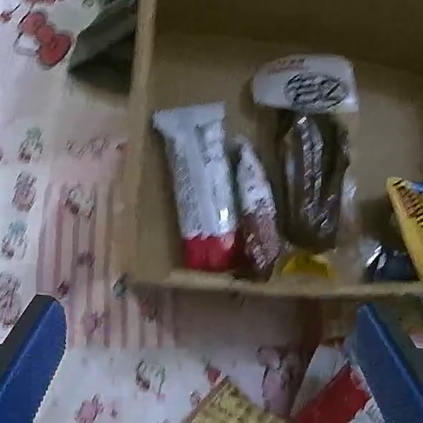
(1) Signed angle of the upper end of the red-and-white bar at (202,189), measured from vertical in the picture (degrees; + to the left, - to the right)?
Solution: 8
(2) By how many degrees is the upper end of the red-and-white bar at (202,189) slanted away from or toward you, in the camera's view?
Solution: Away from me by 15 deg.
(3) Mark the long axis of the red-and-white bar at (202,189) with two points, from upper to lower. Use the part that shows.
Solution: (191,105) and (214,273)
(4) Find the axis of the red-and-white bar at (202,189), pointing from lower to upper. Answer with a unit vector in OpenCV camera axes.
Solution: x=-0.13, y=-0.97, z=0.20
